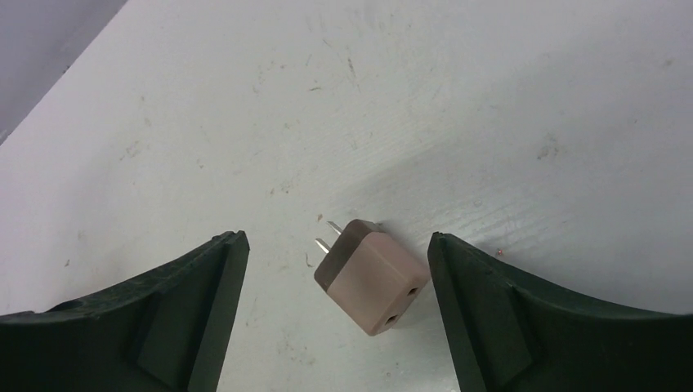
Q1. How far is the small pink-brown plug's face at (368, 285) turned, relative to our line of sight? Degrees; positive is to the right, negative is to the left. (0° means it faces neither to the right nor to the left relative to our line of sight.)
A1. -23

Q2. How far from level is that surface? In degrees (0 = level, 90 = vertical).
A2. 7 degrees

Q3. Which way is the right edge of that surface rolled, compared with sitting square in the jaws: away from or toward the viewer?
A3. toward

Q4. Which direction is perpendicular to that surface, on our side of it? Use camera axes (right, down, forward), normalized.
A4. x=-0.45, y=-0.08, z=-0.89

